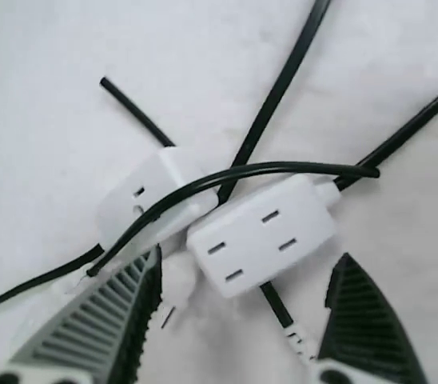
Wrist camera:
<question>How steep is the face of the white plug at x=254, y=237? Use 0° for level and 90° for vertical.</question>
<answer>11°</answer>
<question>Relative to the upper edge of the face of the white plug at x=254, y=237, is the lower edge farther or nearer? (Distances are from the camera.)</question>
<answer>farther</answer>
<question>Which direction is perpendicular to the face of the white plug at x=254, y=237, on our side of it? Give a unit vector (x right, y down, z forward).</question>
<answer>x=-0.08, y=0.09, z=-0.99</answer>
